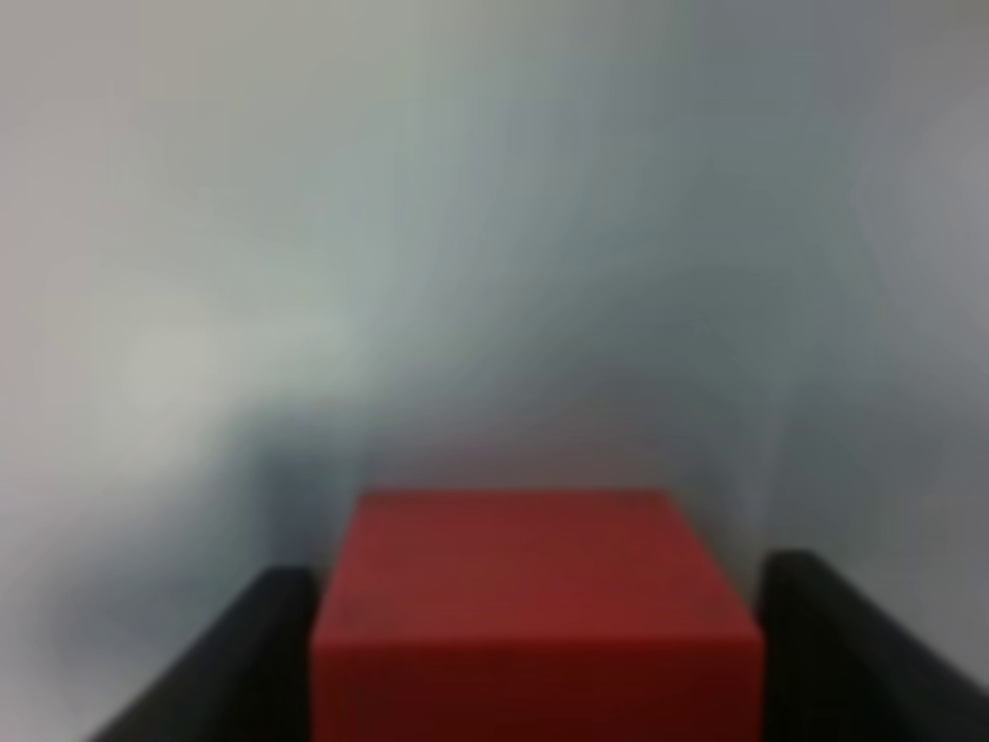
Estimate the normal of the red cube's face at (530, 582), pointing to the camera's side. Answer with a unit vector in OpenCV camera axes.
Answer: [0.03, -0.95, -0.31]
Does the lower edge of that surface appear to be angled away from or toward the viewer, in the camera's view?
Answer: toward the viewer
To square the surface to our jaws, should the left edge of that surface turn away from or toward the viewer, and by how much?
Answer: turn it 1 degree away from the viewer
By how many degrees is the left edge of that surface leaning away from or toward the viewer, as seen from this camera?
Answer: 5 degrees toward the viewer
